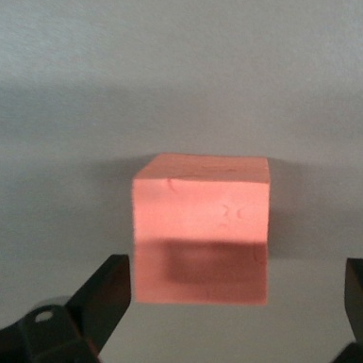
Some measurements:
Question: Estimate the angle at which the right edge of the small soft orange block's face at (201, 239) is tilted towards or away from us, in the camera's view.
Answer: 7 degrees towards us

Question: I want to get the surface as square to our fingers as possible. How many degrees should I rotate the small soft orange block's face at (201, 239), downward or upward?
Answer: turn it 5 degrees upward

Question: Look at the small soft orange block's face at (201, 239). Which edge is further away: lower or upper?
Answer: the lower edge

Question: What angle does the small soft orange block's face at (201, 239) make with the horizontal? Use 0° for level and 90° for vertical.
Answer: 1 degree

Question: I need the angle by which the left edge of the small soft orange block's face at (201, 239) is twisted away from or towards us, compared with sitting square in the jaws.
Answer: 3 degrees towards us

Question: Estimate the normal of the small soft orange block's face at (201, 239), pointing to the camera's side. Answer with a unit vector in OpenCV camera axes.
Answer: x=-0.16, y=0.28, z=-0.95

